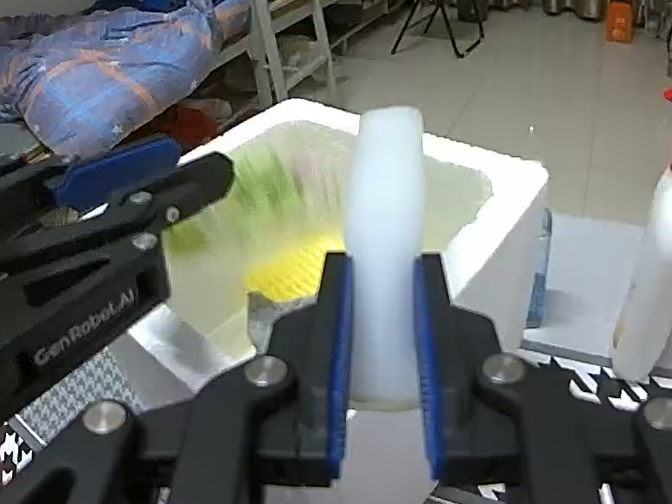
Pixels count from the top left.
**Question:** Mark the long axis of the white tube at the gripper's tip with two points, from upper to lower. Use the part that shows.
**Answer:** [385, 107] and [380, 408]

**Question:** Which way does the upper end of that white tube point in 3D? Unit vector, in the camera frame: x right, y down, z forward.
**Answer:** x=0.07, y=-0.88, z=0.48

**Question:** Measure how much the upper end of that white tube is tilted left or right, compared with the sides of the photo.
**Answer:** 1° right

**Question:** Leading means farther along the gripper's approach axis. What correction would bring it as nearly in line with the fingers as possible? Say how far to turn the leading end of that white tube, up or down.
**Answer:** turn it 33° down

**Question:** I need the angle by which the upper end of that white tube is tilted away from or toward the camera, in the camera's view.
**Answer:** 31° away from the camera

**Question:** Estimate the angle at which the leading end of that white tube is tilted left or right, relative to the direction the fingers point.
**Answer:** 1° right

